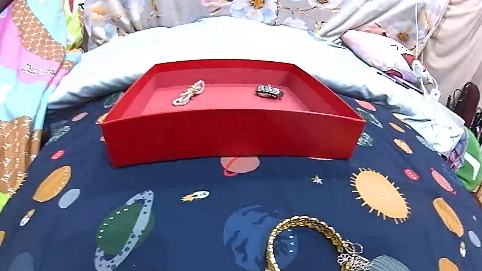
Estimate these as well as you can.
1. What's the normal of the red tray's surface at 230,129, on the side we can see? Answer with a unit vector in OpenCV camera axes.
[0.12, 0.53, -0.84]
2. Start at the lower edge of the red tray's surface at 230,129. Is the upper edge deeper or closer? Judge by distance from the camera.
Closer.
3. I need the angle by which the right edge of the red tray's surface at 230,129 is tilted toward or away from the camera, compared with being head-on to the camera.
Away by 6 degrees.
